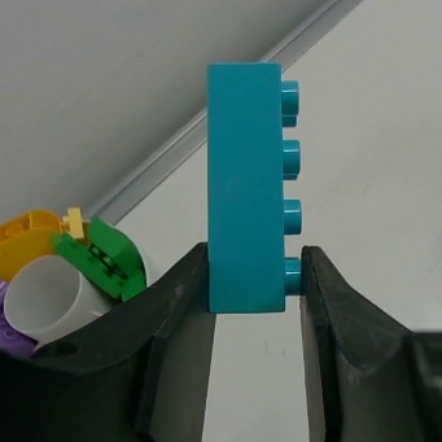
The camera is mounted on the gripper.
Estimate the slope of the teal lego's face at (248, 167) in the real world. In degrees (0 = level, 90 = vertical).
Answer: 28 deg
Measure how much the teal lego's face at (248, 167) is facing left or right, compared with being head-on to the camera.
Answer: 3 deg left
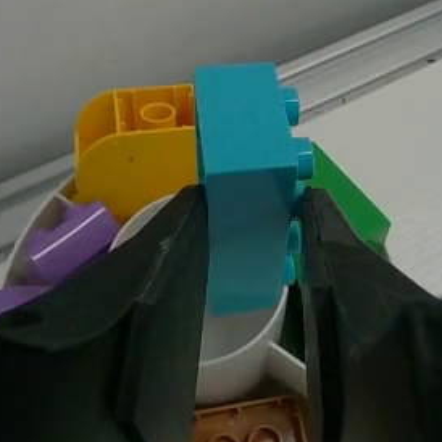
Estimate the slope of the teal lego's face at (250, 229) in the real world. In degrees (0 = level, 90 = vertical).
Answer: 83 deg
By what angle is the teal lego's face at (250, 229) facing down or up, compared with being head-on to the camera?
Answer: 58 deg down
